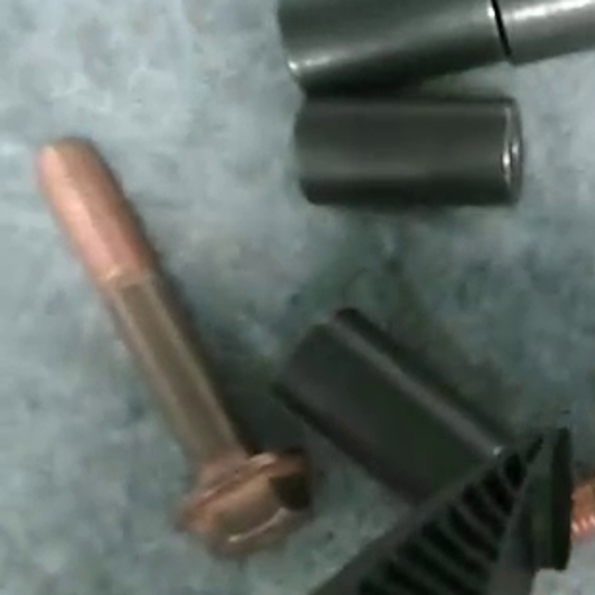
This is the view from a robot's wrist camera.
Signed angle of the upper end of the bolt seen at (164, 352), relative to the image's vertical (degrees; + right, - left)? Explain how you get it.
Ends: upper (58, 141); lower (263, 548)
Result: -27
